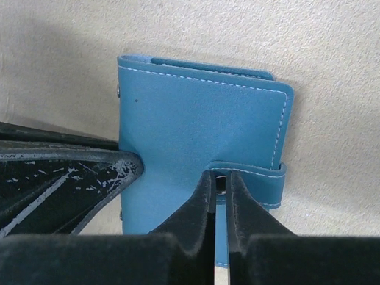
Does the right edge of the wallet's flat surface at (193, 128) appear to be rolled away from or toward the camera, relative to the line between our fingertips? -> Toward
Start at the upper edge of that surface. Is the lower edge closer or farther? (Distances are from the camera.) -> Farther
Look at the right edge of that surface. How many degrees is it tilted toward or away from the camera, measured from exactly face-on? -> Toward by 16 degrees
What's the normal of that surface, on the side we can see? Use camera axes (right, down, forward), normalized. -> (-0.27, 0.39, -0.88)
